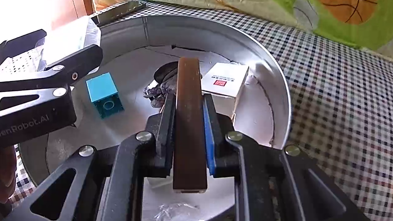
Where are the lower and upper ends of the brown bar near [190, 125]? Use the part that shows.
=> [190, 192] and [188, 57]
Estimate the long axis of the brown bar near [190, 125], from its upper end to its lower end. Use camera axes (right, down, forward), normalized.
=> [0.04, 0.85, -0.52]
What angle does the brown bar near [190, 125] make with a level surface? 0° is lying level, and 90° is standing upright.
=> 7°.
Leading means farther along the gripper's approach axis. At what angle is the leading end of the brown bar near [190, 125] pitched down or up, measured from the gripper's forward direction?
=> Up by 26°.
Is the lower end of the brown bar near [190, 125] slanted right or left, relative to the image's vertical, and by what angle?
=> Right by 1°.
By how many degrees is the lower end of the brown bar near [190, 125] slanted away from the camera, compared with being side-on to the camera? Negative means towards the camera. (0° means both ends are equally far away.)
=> -31
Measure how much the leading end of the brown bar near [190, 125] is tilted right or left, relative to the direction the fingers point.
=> 0°.
